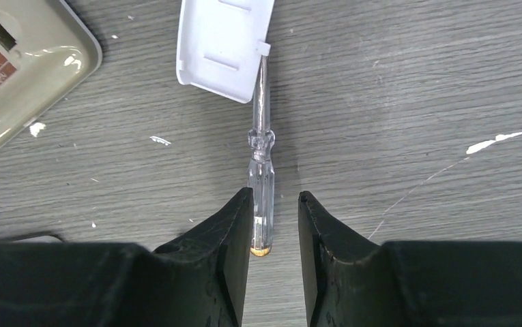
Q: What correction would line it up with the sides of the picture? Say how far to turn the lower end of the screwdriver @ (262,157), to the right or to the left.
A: Turn it to the left by 1 degree
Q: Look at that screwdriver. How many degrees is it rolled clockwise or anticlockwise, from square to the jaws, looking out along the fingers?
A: 0 degrees
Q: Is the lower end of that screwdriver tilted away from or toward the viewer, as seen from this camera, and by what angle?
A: Away from the viewer by 22 degrees
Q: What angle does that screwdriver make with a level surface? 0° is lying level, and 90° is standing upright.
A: 5 degrees
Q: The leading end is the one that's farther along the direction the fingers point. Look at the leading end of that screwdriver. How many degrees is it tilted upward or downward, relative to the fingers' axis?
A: Upward by 60 degrees
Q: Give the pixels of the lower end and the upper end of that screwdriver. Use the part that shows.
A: (263,256) and (260,56)
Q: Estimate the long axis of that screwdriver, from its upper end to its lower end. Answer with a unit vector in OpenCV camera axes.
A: [0.02, 0.94, 0.35]
